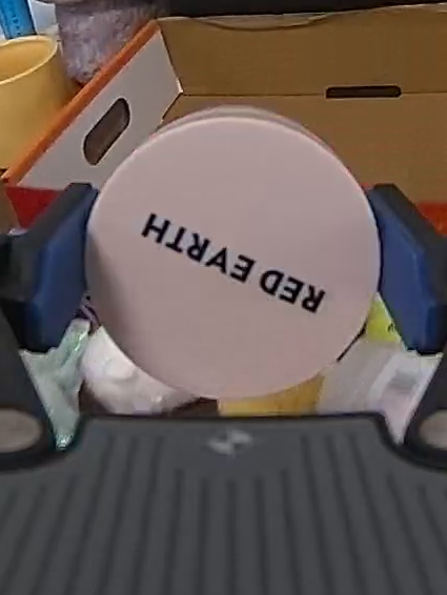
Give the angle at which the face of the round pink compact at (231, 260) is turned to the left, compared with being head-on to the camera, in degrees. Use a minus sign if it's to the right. 7
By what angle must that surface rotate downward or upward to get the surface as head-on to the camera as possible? turn it 18 degrees up
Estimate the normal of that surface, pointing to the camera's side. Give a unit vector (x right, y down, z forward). [-0.12, 0.35, -0.93]
